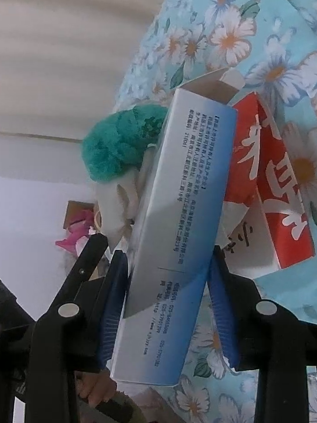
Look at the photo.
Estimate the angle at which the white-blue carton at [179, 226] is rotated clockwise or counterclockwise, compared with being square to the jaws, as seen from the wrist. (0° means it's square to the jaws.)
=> 14 degrees clockwise
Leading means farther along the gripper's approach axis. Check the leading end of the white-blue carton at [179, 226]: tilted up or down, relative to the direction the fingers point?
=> up
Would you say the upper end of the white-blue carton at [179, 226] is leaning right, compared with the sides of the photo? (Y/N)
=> Y
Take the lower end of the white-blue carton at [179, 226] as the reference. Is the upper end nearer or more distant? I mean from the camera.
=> more distant
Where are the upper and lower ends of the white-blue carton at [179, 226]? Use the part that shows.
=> [211, 64] and [143, 385]
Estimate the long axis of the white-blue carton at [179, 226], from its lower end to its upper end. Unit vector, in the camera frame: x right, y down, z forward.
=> (0.22, -0.96, 0.16)
